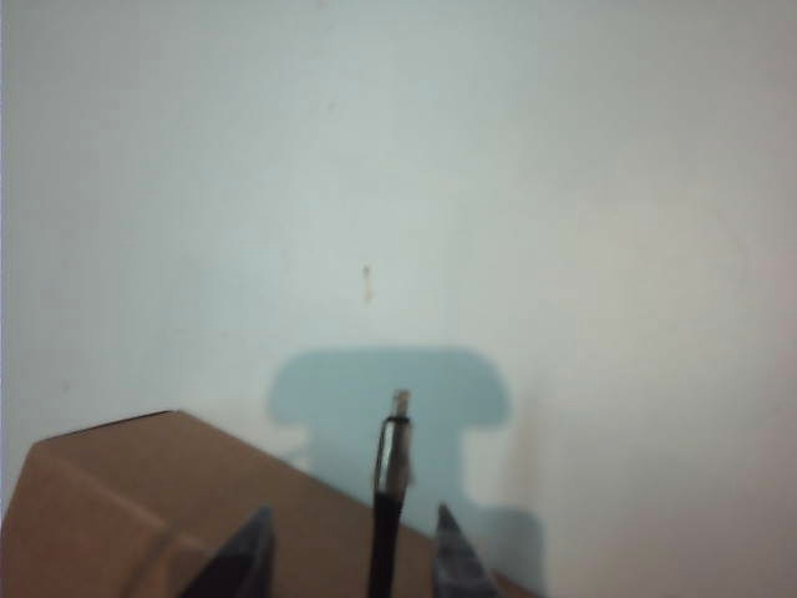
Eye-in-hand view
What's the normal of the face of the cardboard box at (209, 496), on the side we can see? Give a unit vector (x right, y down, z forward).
(0.36, -0.93, -0.07)
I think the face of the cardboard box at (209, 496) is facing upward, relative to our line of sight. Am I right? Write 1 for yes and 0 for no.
1
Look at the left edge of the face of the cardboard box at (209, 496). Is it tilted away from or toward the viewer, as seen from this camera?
Toward
